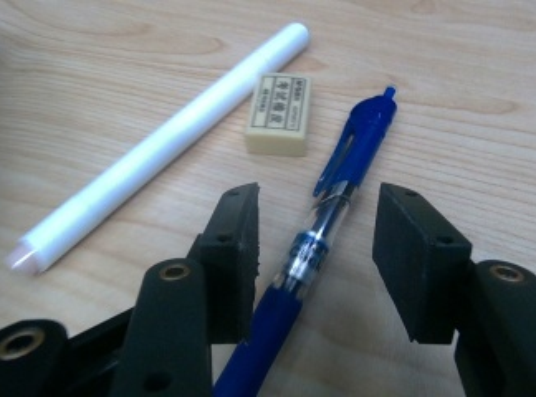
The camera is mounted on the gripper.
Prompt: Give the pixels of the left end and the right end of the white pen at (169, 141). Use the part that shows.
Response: (14, 270) and (305, 27)

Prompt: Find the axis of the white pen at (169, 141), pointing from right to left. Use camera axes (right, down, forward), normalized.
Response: (-0.66, 0.68, -0.32)

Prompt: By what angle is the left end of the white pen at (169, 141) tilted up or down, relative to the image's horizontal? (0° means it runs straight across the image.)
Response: Down by 40°.

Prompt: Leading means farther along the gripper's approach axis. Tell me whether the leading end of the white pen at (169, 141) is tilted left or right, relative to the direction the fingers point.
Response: Right.

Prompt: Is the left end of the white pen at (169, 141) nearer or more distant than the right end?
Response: Nearer.

